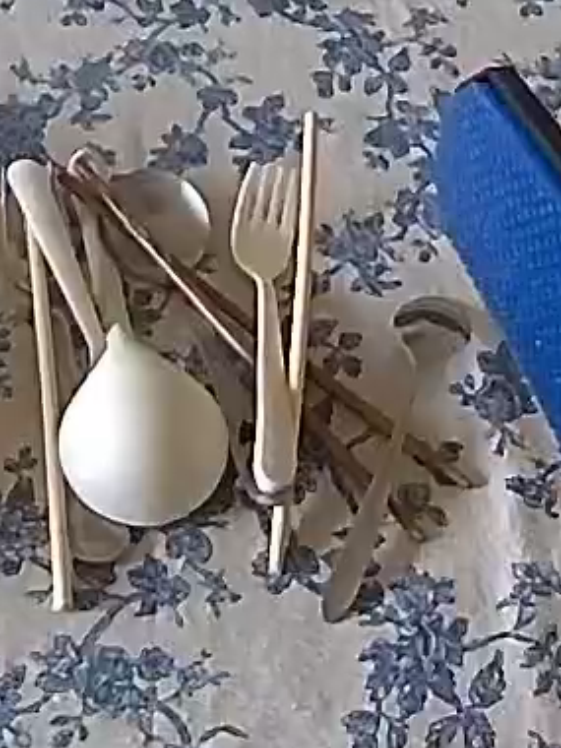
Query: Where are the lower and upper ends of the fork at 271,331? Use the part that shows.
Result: 278,500 and 259,160
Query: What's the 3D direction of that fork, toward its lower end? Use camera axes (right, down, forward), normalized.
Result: (0.06, 0.69, -0.72)
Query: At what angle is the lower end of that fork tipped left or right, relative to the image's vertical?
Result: right by 3 degrees
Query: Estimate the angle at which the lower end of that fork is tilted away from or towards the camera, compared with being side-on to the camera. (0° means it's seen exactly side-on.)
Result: towards by 49 degrees
